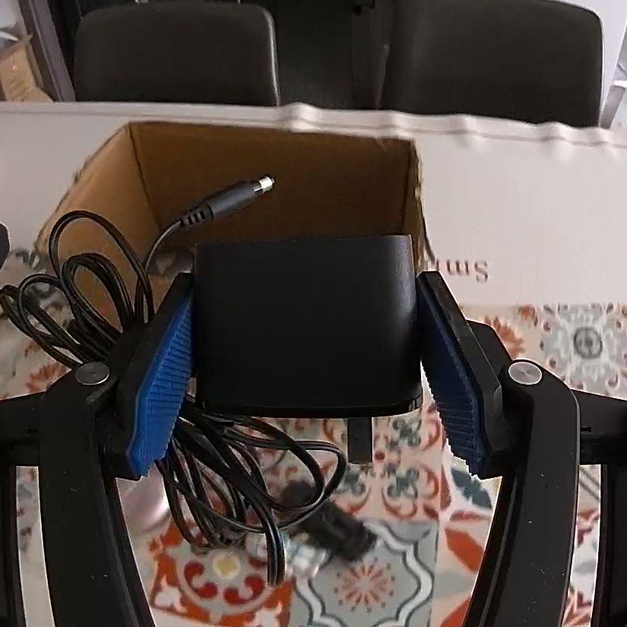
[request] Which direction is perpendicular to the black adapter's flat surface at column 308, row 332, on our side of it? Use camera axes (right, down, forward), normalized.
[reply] (-0.04, -0.03, -1.00)
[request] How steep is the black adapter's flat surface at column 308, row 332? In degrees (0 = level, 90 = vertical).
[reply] 31 deg.
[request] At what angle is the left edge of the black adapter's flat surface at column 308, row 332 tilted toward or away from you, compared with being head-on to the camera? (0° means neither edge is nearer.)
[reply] Away from me by 3 deg.
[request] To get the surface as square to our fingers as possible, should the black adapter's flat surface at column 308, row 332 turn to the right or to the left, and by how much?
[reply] Turn it to the right by 4 deg.
